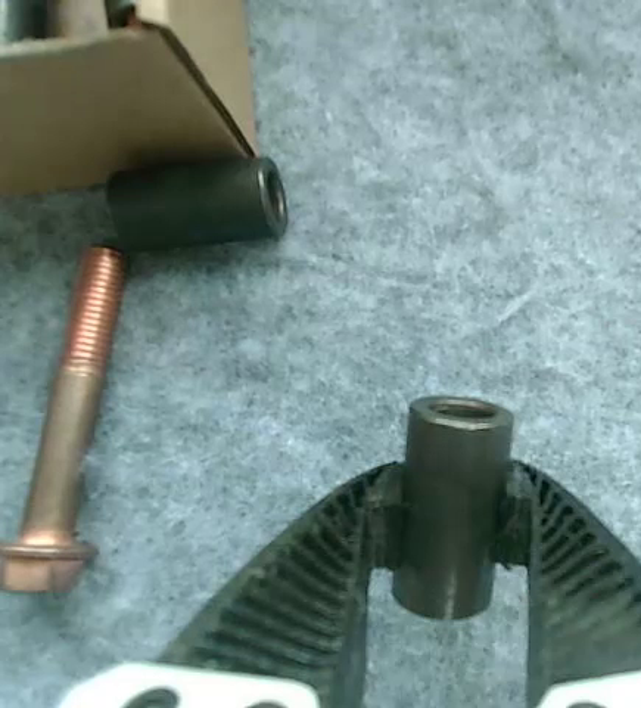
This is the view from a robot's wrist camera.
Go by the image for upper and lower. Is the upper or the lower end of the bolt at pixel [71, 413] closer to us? Lower
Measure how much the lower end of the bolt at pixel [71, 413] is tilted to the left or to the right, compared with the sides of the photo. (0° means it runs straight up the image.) Left by 12°
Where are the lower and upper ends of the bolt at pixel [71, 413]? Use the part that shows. [34, 592] and [108, 248]
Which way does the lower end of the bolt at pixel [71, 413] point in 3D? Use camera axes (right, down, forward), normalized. x=-0.12, y=0.96, z=-0.26
